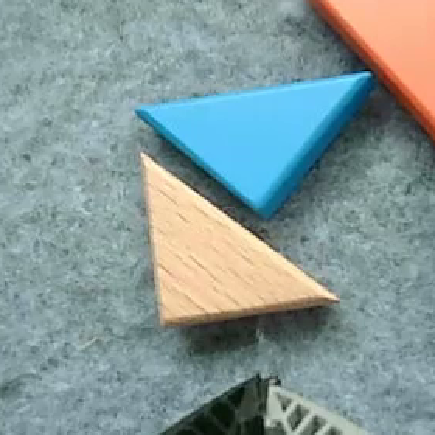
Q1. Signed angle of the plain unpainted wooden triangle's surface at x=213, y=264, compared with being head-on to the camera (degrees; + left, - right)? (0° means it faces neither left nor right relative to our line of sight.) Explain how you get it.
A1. Normal (right, down, forward): (-0.26, -0.19, -0.95)
Result: 16

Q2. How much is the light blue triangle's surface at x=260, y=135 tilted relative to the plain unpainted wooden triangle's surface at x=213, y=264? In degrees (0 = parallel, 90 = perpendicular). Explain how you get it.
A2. Normal (right, down, forward): (-0.29, -0.20, -0.94)
Other normal: (-0.26, -0.19, -0.95)
Result: 2 degrees

